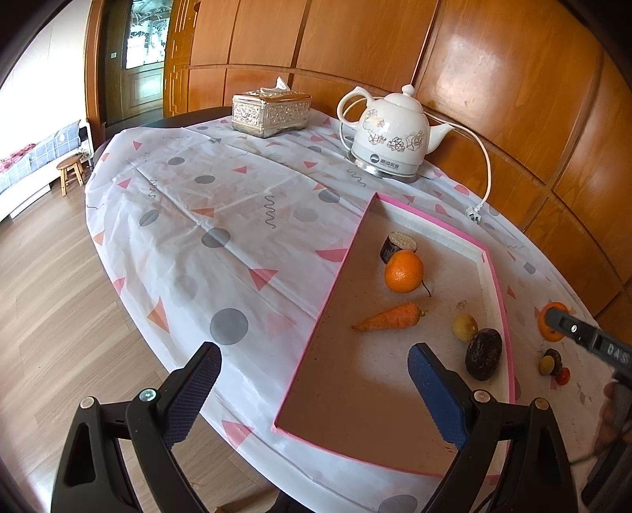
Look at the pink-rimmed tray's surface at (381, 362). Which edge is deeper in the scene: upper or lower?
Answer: The upper edge
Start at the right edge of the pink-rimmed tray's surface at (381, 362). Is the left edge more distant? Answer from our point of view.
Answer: No
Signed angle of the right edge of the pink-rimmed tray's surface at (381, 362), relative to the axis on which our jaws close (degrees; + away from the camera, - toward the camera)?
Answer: 10
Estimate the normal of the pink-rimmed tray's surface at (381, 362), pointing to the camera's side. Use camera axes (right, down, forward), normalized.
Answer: (0.20, -0.70, -0.69)
